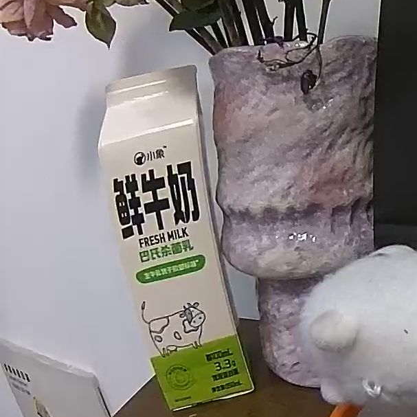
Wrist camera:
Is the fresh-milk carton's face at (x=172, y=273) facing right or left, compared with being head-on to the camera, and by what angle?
5 degrees left
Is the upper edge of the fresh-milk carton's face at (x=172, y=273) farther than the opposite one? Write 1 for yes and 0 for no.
0
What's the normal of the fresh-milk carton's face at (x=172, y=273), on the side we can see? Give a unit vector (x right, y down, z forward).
x=-0.03, y=0.22, z=-0.98
